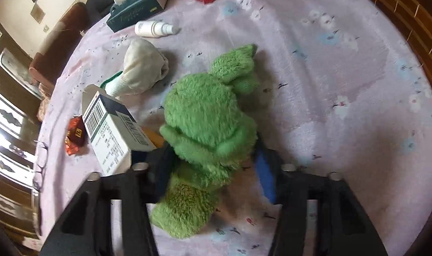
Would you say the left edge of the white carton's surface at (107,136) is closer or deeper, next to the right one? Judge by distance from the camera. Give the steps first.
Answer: Normal (right, down, forward): x=-0.32, y=-0.18, z=-0.93
Result: deeper
